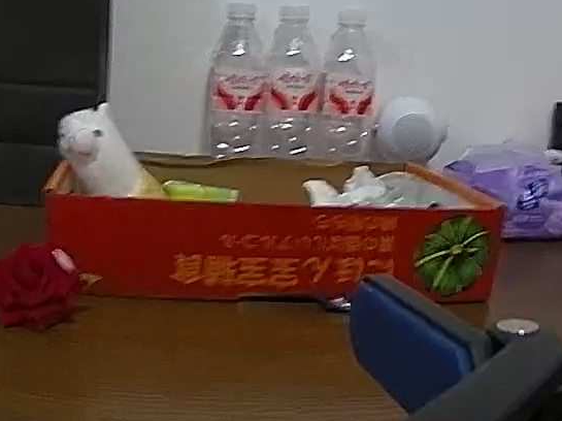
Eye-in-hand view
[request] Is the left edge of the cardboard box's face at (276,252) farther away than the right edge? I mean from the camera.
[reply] No.
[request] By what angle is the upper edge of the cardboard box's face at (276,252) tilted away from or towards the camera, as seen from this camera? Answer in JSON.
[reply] {"direction": "towards", "degrees": 19}
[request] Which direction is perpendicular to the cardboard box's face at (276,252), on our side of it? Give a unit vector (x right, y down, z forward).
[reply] [0.18, 0.26, -0.95]
